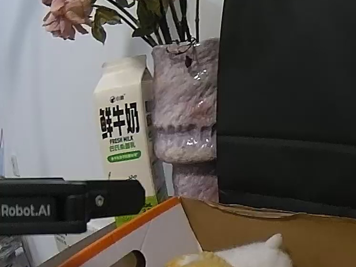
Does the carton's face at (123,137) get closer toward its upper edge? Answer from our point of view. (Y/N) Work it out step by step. Normal (right, down, forward): x=-0.19, y=0.15, z=-0.97
Result: Y
